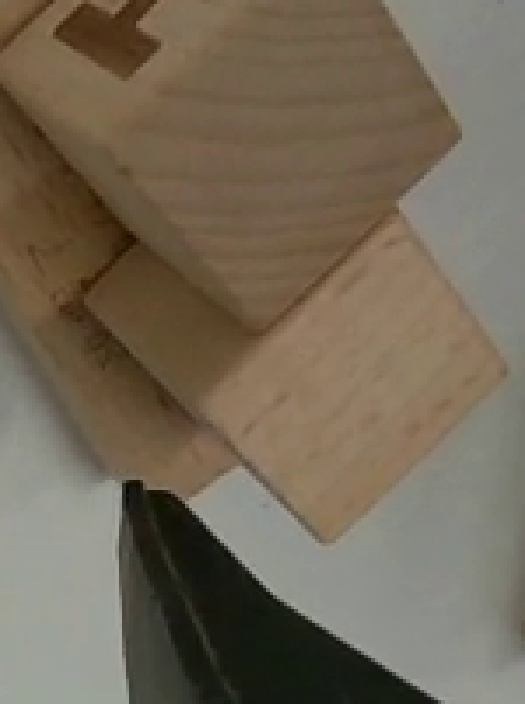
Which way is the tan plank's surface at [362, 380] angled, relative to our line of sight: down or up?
down
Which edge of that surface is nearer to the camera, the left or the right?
the left edge
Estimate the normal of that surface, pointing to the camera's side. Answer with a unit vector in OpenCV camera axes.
(0.49, 0.41, -0.77)
